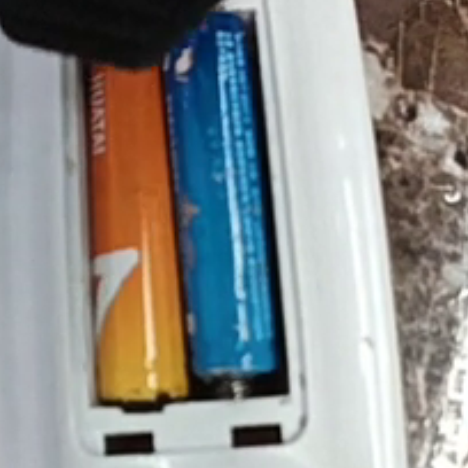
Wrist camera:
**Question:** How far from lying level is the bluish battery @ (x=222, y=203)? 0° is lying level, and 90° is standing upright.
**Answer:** 2°.

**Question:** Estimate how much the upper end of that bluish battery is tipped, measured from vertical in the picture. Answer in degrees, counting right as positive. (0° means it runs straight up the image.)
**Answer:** -5

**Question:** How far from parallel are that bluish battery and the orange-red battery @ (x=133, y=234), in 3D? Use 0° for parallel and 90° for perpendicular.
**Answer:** 2°.

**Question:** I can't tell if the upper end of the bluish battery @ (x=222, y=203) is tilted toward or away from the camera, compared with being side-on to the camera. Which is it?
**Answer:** Away.

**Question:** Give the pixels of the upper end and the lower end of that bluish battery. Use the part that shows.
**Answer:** (x=206, y=13) and (x=236, y=393)

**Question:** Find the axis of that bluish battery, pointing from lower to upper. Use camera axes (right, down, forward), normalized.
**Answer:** (-0.08, -0.98, 0.20)

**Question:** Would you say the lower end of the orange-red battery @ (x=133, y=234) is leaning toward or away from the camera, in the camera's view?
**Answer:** Toward.

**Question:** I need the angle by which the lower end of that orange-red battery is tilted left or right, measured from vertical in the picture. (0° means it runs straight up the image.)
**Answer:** 5° right.

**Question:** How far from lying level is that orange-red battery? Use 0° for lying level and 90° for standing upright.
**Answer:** 0°.

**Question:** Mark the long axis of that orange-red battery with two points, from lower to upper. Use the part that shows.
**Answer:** (x=148, y=403) and (x=120, y=66)

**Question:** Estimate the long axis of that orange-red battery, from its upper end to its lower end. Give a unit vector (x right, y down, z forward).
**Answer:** (0.11, 0.97, -0.22)

